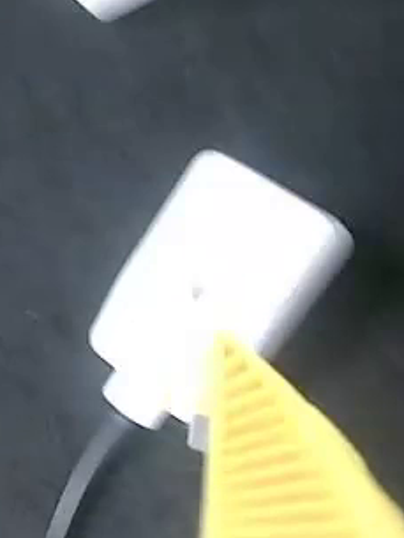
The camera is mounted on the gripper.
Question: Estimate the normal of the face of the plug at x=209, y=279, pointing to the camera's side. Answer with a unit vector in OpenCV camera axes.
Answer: [-0.29, -0.10, -0.95]

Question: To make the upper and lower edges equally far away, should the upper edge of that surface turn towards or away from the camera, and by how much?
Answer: Turn it towards the camera by 5°

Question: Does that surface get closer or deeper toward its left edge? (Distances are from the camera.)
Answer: Deeper

